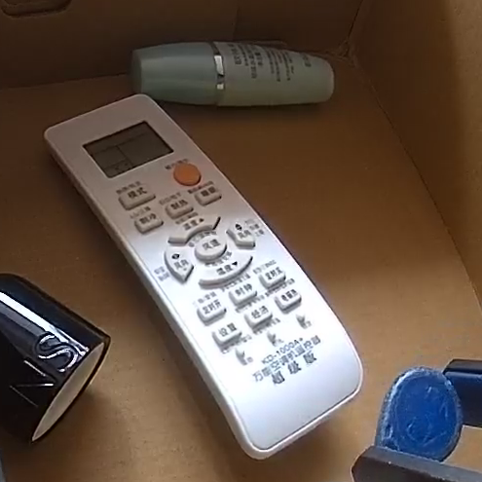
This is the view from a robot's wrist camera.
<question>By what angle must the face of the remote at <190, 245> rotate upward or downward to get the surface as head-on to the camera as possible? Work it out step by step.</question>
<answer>Normal (right, down, forward): [0.21, -0.59, -0.78]
Result: turn it downward by 36 degrees</answer>
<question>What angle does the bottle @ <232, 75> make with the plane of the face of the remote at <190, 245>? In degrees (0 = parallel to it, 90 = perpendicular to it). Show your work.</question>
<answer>Ends: right <333, 83>; left <130, 72>
Axis, left to right (right, down, forward): [0.94, -0.01, 0.35]
Other normal: [0.21, -0.59, -0.78]
Result: 4 degrees</answer>
